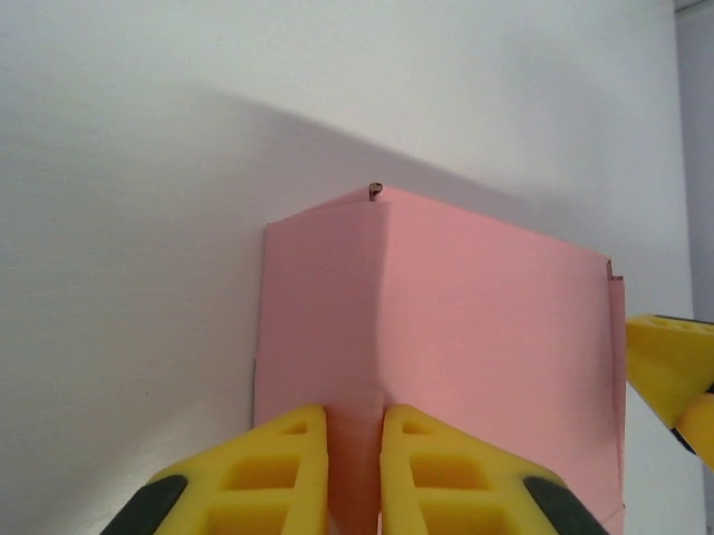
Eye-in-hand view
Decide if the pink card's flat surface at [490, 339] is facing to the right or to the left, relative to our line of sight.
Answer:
Right.
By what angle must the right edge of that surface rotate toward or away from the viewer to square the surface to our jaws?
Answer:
Turn it toward the viewer by 45°.
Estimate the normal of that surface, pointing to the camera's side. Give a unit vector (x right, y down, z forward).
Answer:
x=0.70, y=-0.05, z=-0.71
